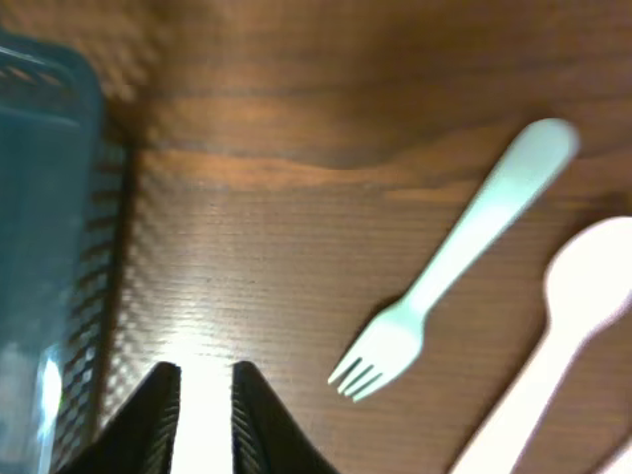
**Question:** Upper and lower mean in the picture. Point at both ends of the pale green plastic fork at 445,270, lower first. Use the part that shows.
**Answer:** 345,396 and 562,120

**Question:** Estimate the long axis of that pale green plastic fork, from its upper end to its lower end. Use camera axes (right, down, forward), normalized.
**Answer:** x=-0.58, y=0.81, z=-0.03

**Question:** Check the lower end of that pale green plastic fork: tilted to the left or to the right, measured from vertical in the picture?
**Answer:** to the left

